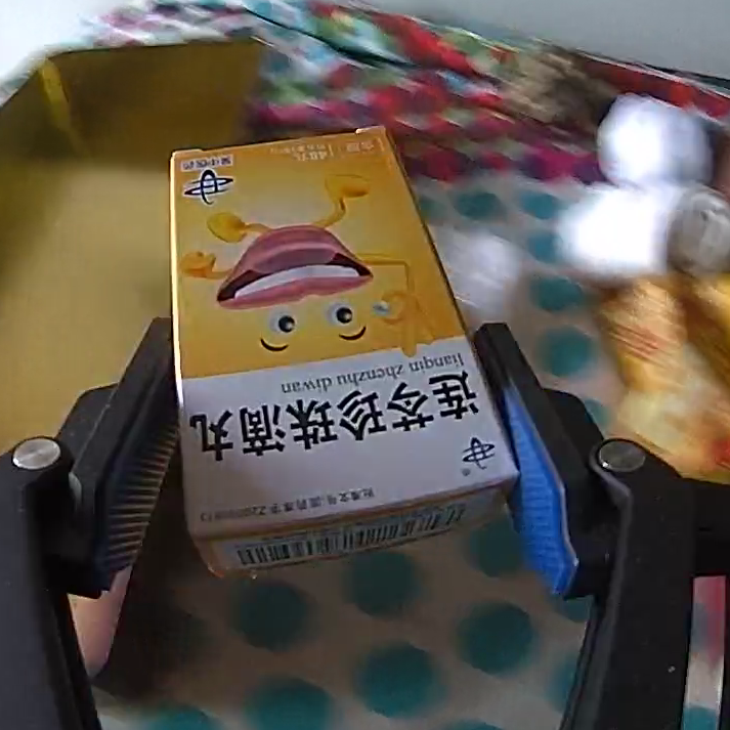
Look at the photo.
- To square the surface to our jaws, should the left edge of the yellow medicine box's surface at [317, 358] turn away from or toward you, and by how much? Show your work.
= Normal (right, down, forward): [0.03, -0.49, -0.87]
Line between the fingertips: [1.00, -0.01, 0.07]
Result: turn it toward me by 1°
